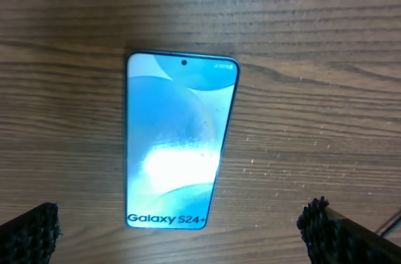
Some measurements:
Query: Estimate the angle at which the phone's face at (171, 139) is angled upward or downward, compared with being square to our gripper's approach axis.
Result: 1° downward.
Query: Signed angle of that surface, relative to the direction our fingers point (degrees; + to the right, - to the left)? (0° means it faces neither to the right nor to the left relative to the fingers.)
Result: 2
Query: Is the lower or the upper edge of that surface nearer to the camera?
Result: The upper edge.
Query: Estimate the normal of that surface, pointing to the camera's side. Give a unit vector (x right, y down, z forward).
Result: [0.14, 0.45, -0.88]
